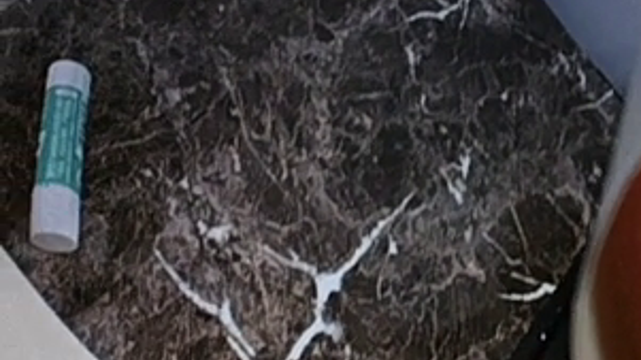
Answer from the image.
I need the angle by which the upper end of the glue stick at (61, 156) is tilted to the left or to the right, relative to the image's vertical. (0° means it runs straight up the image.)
To the right by 4°.
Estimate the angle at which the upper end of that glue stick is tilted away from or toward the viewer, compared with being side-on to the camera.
Away from the viewer by 26°.
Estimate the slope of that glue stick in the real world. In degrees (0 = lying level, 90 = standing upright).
1°.
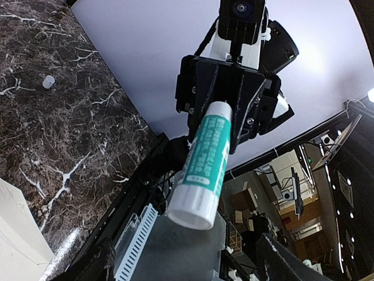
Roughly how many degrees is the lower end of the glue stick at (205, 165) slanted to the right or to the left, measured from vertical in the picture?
To the left by 14°.
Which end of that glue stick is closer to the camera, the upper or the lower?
The lower end.
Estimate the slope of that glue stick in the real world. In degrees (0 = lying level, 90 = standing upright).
21°.
